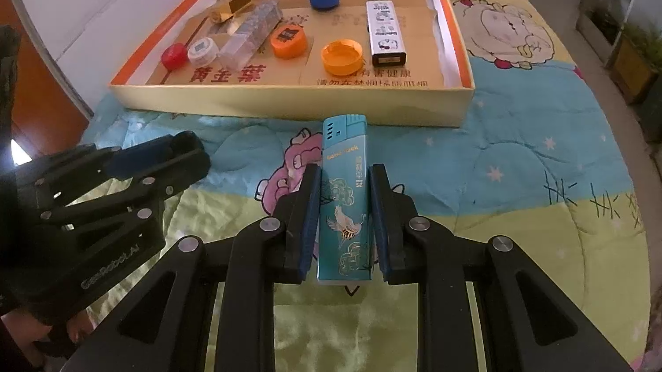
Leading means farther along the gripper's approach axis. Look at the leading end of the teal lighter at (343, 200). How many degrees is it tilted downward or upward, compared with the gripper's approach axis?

Up by 41 deg.

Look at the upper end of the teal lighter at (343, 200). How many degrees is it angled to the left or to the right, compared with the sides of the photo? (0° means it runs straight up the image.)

Right by 1 deg.

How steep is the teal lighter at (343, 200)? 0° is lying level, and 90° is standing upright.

8 deg.

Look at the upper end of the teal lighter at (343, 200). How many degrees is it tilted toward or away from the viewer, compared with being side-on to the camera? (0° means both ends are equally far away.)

Away by 14 deg.

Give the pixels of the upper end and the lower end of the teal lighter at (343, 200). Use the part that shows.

(345, 114) and (341, 284)

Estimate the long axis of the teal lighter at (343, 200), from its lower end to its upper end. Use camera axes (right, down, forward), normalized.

[0.04, -0.96, 0.27]

